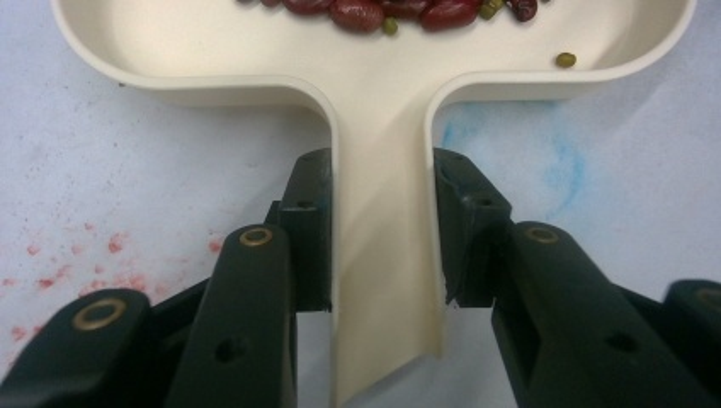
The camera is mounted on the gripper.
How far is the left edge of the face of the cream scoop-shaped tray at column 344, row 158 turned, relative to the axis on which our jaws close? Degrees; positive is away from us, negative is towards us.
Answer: 0
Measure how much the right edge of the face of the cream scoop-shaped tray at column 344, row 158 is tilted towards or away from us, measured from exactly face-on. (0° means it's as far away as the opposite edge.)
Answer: Towards us by 3°.
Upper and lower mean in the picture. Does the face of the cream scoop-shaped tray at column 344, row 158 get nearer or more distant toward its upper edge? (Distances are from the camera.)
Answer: More distant.
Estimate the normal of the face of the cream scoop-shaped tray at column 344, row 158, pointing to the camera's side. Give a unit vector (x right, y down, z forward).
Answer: x=0.00, y=-0.21, z=-0.98
